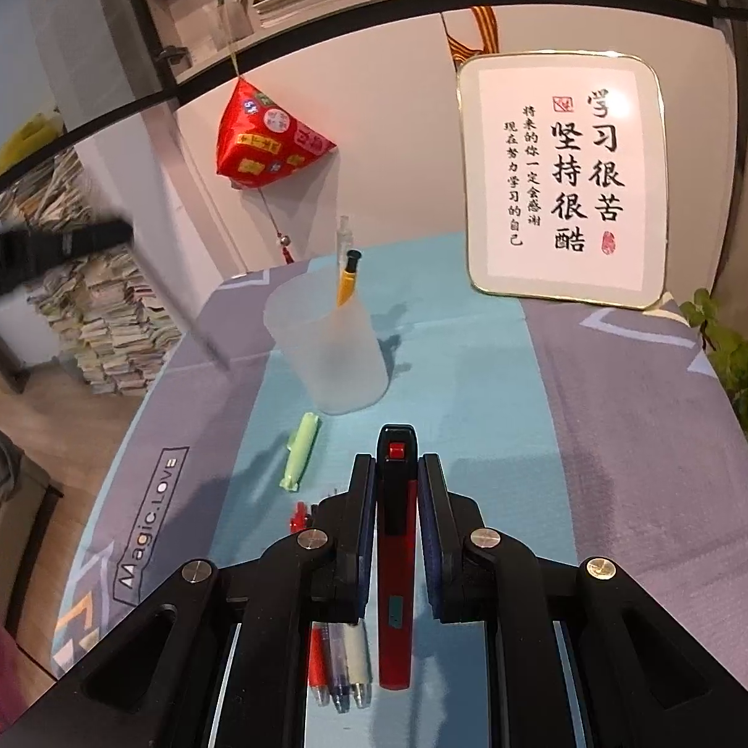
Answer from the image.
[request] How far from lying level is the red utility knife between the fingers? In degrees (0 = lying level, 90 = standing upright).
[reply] 40 degrees
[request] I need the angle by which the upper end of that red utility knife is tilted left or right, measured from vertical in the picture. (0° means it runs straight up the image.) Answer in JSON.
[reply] {"direction": "right", "degrees": 1}
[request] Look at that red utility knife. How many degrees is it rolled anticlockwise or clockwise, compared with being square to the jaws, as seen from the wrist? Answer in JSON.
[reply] {"direction": "none", "degrees": 0}
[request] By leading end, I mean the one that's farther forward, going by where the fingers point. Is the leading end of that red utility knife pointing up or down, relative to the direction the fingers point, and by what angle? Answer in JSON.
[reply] {"direction": "up", "degrees": 72}
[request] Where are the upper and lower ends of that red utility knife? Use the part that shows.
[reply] <398, 424> and <395, 690>
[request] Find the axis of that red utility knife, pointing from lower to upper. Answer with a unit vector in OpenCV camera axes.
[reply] (0.01, -1.00, 0.04)
